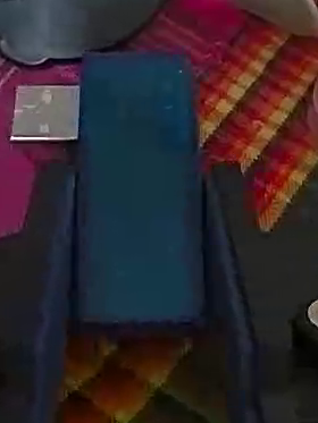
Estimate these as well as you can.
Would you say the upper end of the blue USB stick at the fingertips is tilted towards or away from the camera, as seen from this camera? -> away
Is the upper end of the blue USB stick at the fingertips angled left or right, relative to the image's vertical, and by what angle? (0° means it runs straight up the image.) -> 1° left
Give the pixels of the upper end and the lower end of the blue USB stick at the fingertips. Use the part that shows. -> <136, 53> and <142, 333>
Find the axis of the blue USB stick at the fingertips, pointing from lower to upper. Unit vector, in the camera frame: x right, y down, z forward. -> [-0.04, -0.91, 0.40]
